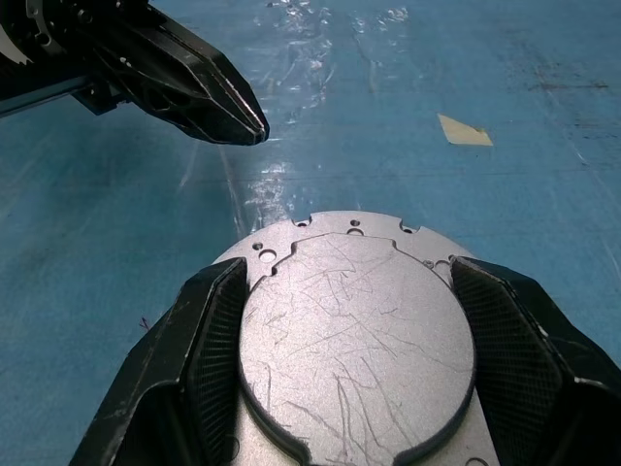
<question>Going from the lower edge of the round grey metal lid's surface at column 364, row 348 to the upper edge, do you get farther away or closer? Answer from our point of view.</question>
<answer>farther away</answer>
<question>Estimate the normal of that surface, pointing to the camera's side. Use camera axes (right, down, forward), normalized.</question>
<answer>(-0.02, -0.70, -0.72)</answer>
